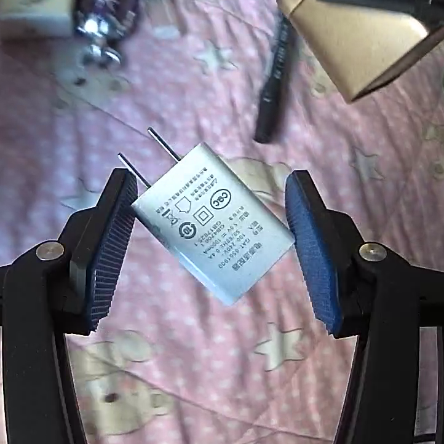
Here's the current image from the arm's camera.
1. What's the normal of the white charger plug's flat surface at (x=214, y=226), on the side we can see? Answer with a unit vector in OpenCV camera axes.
(0.09, 0.11, -0.99)
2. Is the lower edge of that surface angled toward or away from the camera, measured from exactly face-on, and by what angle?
away by 7 degrees
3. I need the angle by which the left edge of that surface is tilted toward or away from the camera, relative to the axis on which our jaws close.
toward by 2 degrees
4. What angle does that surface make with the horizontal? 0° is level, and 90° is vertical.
20 degrees
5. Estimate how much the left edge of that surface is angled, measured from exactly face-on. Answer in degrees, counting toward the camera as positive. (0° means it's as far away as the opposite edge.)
4
